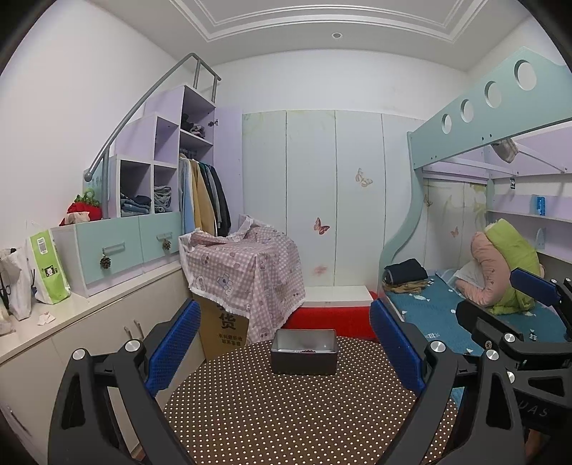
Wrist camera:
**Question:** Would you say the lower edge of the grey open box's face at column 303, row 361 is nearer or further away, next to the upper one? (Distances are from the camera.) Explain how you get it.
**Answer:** Normal (right, down, forward): [-0.13, 0.13, -0.98]
Result: further away

